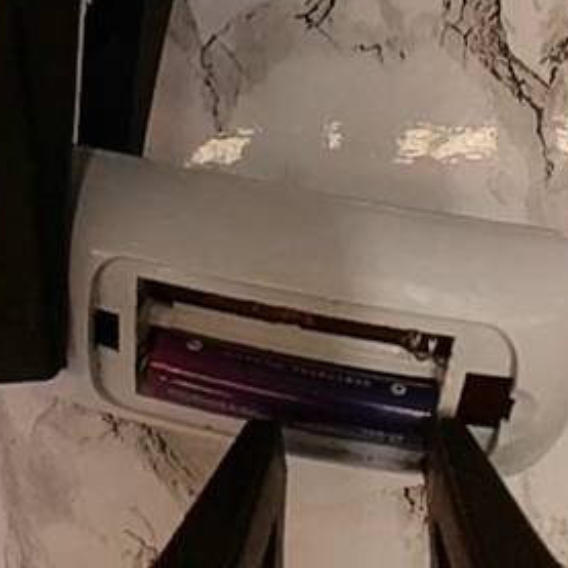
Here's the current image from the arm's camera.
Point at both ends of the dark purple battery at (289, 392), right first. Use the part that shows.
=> (434, 420) and (146, 355)
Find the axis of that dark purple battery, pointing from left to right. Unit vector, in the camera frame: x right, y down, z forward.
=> x=0.97, y=0.21, z=-0.14
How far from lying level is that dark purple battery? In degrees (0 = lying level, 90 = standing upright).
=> 9 deg
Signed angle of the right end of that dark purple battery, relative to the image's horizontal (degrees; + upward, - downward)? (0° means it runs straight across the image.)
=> -13
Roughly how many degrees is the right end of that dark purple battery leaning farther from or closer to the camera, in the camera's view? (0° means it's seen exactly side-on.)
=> 6 deg closer to the camera
